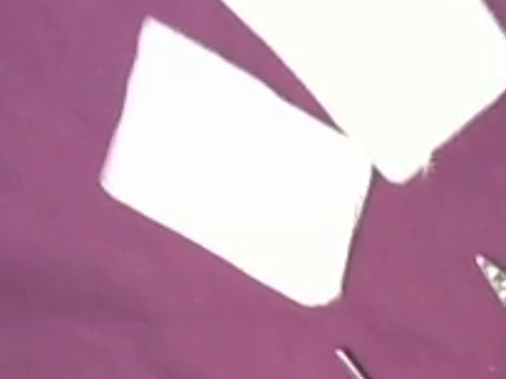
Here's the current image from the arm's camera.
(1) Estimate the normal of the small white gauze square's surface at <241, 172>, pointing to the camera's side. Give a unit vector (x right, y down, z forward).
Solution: (-0.47, 0.29, -0.84)
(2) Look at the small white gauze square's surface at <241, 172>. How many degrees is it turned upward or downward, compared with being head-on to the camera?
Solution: 18 degrees downward
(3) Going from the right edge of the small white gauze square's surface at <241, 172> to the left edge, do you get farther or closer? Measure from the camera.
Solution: farther
